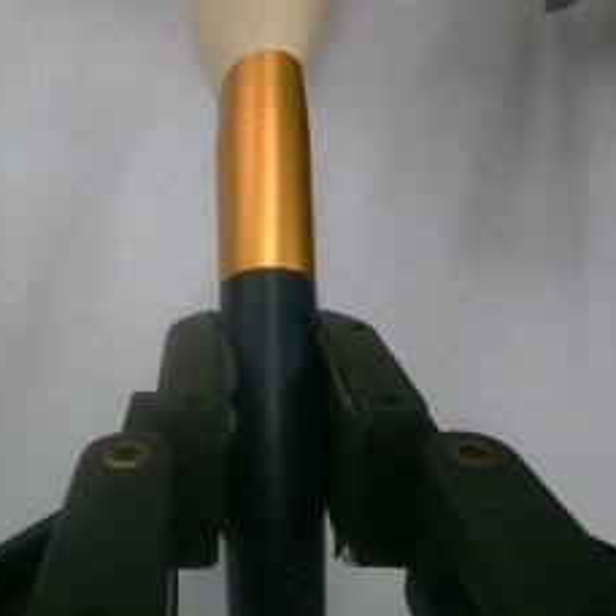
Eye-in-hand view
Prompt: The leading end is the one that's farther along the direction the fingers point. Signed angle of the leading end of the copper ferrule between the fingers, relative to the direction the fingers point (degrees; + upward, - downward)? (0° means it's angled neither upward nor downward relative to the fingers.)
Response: 52

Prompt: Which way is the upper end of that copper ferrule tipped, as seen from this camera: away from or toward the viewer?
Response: away from the viewer

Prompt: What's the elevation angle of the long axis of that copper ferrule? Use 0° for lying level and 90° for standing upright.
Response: 9 degrees

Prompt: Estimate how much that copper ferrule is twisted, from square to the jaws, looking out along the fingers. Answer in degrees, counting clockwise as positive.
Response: 3

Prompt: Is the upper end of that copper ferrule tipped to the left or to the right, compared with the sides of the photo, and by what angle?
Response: 0 degrees

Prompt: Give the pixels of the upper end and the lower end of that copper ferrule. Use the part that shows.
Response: x=267, y=50 and x=266, y=278

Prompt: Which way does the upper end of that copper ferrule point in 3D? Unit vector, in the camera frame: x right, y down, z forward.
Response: [-0.02, -0.93, 0.38]

